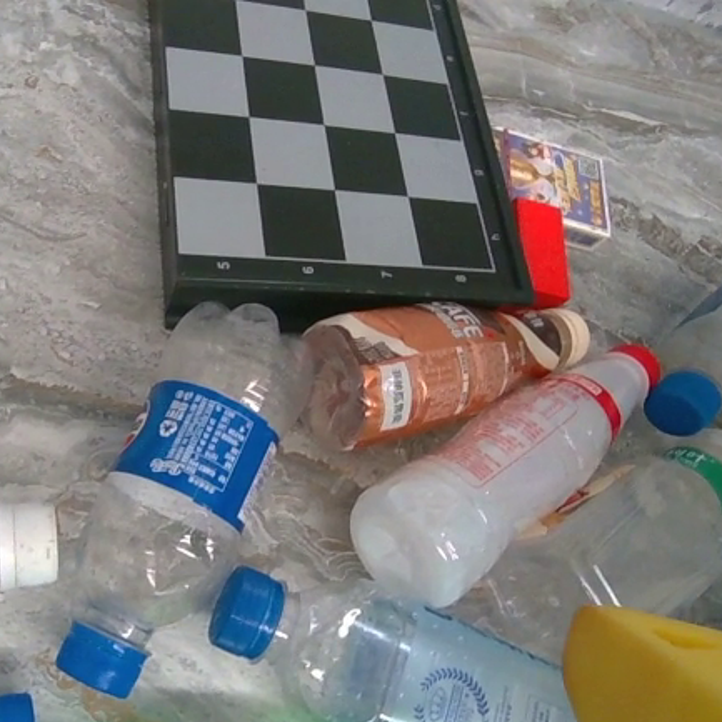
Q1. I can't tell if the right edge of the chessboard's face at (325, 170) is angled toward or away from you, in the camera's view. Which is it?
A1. Away from me.

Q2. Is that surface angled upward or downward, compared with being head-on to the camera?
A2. Upward.

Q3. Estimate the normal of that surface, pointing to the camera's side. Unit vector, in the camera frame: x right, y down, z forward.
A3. x=0.40, y=-0.39, z=-0.83

